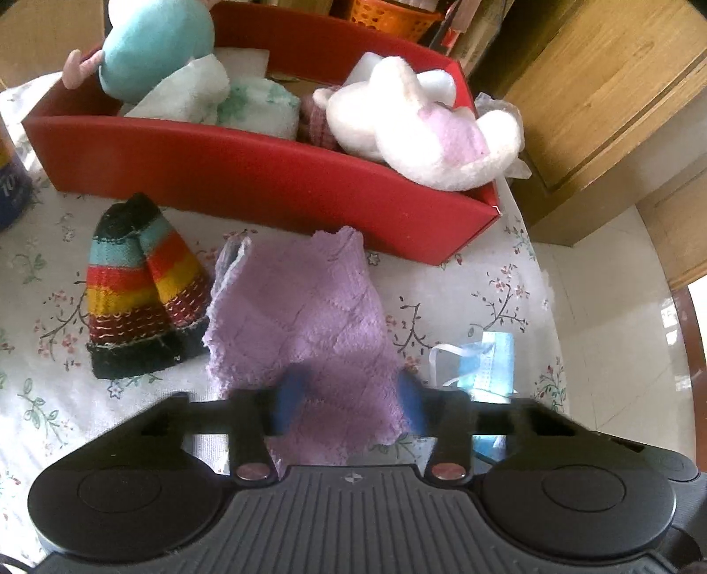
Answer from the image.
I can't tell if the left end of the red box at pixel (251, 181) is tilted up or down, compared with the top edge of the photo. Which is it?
Up
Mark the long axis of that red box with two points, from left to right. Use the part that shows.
(14, 158) and (490, 245)
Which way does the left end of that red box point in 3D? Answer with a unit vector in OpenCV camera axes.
x=-0.95, y=-0.20, z=-0.22
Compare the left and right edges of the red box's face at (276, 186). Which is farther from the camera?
The left edge
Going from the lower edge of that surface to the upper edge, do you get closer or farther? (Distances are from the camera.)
Closer
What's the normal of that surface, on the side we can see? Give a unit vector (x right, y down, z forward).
x=-0.09, y=0.91, z=-0.41
